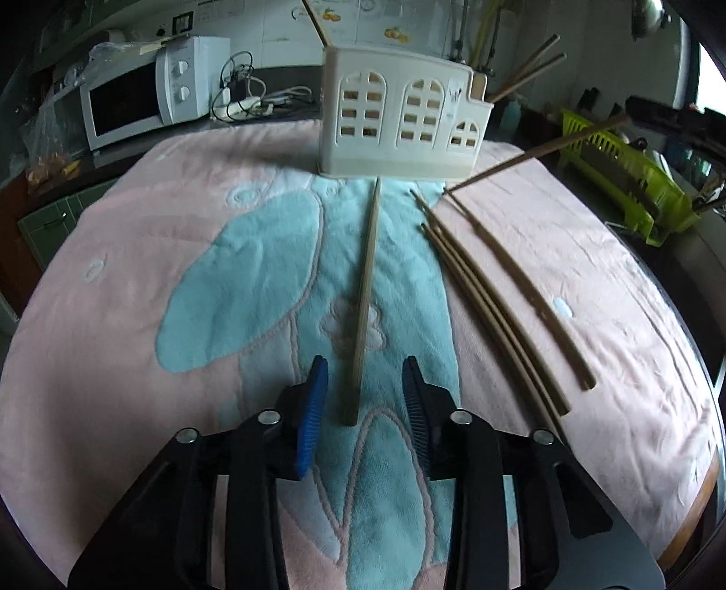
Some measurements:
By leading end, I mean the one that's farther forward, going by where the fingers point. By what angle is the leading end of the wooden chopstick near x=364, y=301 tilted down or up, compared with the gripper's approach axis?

up by 34 deg

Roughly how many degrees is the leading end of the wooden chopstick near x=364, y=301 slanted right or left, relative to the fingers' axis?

right by 6 deg

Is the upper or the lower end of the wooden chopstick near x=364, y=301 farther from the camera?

the upper end

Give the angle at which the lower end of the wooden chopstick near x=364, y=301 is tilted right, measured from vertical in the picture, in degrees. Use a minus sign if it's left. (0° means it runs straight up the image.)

-6

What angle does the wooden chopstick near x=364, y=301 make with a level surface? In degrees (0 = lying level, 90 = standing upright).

2 deg

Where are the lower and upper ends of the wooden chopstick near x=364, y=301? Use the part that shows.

x=351, y=426 and x=378, y=177

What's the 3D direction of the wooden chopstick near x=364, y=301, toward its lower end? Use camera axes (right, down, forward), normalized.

(-0.09, 0.76, -0.64)

